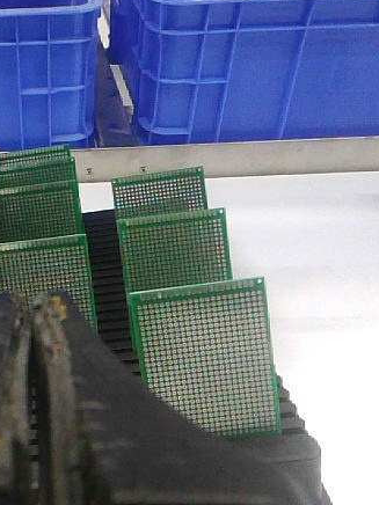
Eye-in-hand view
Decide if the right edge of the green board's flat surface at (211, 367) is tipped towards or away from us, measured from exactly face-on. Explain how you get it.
Normal (right, down, forward): (0.24, 0.26, -0.94)
Result: Away from us
